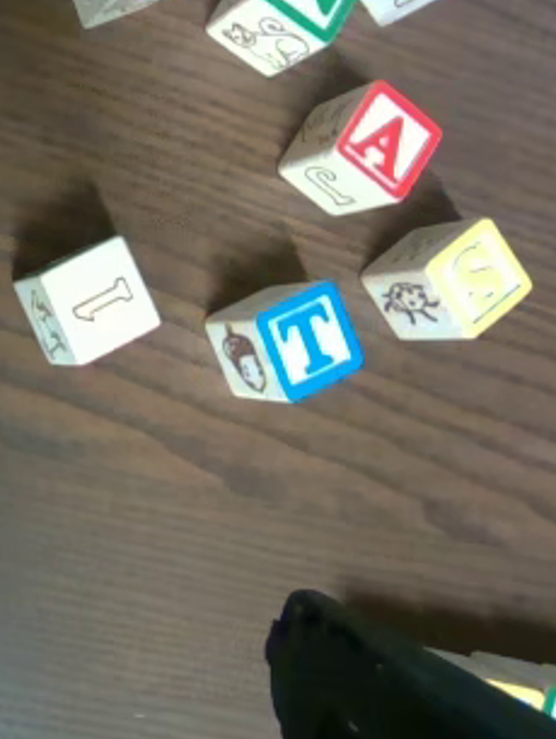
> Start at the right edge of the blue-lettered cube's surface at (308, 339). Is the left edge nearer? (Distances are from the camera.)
Yes.
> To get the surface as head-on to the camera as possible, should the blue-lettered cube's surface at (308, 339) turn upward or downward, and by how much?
0°.
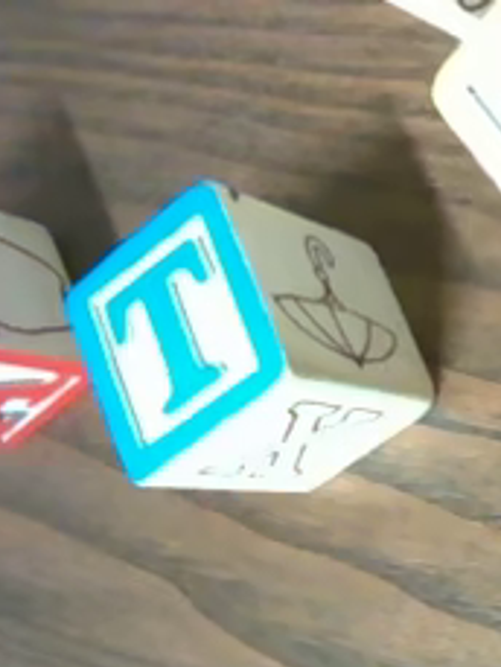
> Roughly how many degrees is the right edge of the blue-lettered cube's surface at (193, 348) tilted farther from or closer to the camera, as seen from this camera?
Closer to the camera by 49°.
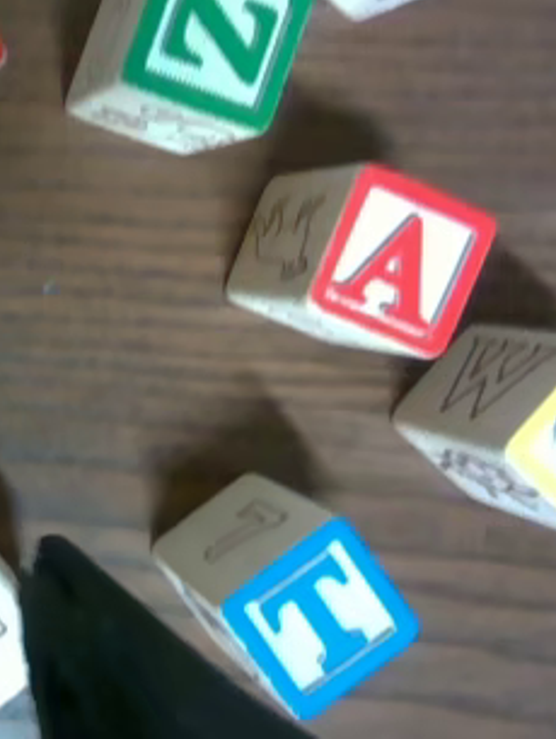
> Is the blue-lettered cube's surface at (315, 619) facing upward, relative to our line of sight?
No.
